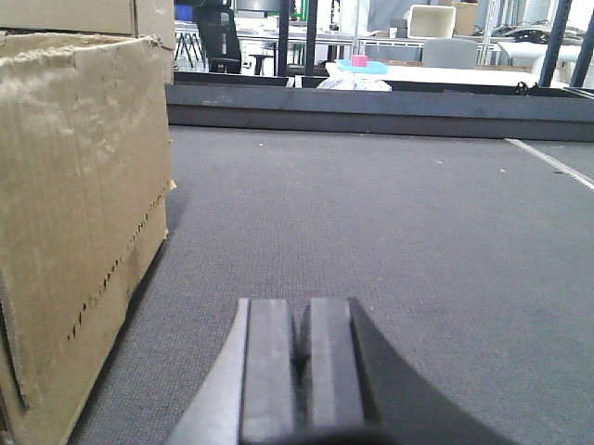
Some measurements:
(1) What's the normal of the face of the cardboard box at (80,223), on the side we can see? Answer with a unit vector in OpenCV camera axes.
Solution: (1.00, 0.02, 0.06)
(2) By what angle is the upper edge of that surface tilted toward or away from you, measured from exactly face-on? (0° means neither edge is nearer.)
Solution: 5° toward me.
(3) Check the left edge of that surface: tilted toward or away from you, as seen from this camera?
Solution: Toward me.
